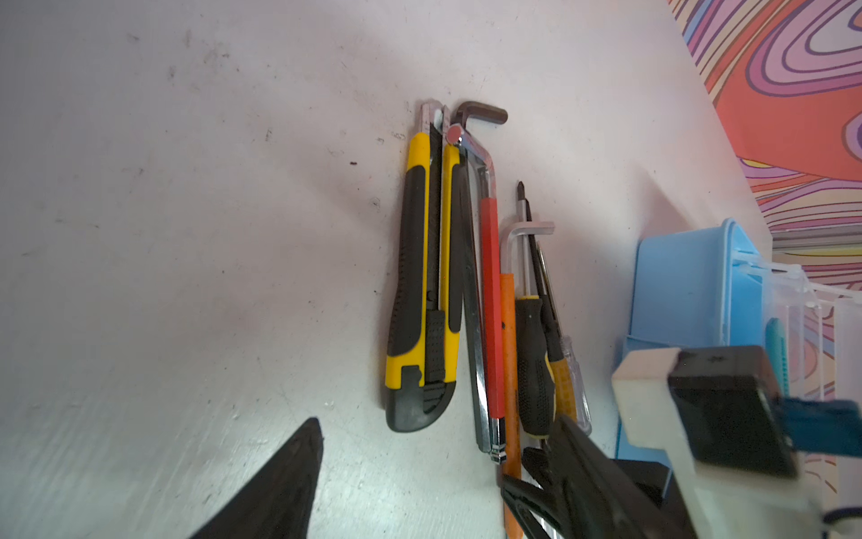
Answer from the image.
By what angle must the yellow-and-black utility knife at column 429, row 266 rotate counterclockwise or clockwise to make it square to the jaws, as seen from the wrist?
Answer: Turn it 5 deg counterclockwise
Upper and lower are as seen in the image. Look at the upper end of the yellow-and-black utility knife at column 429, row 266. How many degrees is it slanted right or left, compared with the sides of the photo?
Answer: 3 deg right
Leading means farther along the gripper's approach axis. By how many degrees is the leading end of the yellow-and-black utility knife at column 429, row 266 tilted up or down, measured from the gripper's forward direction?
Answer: 55 deg up
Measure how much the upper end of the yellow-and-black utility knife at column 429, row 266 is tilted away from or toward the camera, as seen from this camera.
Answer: 10 deg away
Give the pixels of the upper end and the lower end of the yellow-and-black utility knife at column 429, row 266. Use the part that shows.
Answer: column 439, row 101 and column 419, row 433
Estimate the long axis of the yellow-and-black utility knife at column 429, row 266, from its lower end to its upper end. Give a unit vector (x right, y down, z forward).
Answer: [0.06, -0.99, 0.13]
